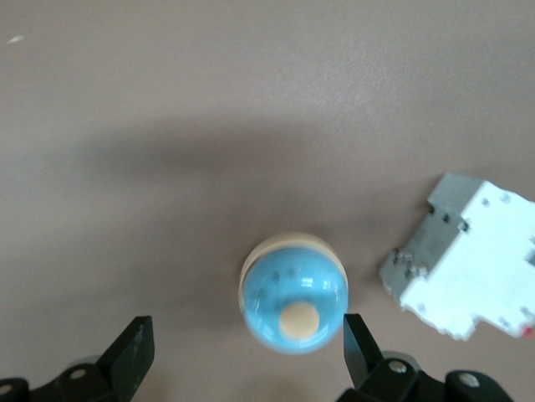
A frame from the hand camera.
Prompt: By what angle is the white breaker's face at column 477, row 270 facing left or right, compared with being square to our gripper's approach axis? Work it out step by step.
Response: Normal (right, down, forward): [-0.01, 0.21, -0.98]
Fingers: [0.00, -0.11, 0.99]
Result: left by 1°

